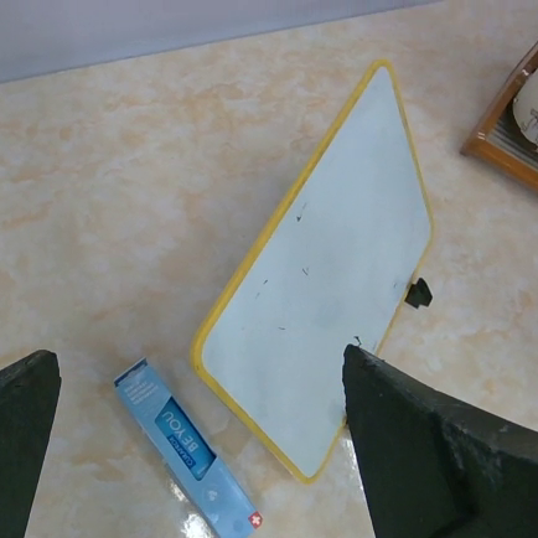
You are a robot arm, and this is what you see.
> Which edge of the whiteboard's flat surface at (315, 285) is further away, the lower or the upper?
lower
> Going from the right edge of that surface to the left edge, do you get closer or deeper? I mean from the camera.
closer
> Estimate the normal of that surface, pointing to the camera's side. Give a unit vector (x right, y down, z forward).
x=0.79, y=0.12, z=-0.60
